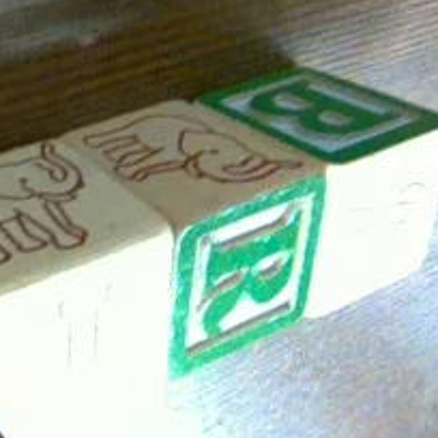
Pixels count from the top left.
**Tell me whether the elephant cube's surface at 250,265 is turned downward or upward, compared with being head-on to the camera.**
downward

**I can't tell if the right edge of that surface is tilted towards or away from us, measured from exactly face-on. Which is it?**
away from us

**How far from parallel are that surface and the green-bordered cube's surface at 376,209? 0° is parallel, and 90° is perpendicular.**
1°

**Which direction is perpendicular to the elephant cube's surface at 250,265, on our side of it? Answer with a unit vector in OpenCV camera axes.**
(0.71, 0.42, -0.57)

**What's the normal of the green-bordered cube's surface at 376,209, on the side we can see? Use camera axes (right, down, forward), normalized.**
(0.70, 0.44, -0.56)

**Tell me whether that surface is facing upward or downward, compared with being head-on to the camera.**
downward

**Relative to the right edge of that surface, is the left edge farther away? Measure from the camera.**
no

